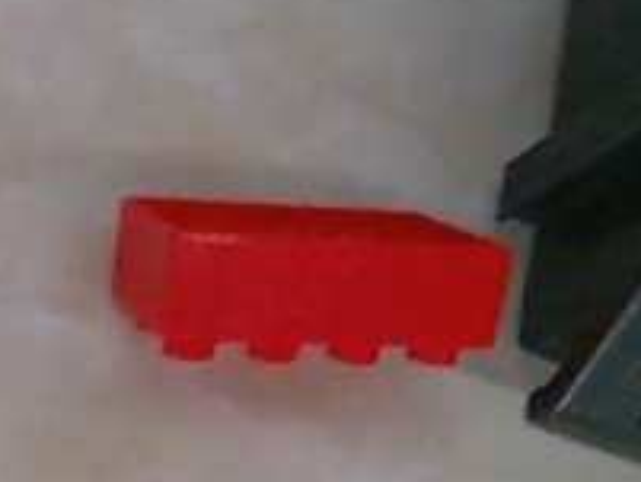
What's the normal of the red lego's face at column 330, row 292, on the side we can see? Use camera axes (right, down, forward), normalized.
[0.42, 0.25, -0.87]
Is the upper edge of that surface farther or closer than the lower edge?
closer
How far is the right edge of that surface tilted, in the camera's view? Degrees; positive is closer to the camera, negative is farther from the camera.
-26
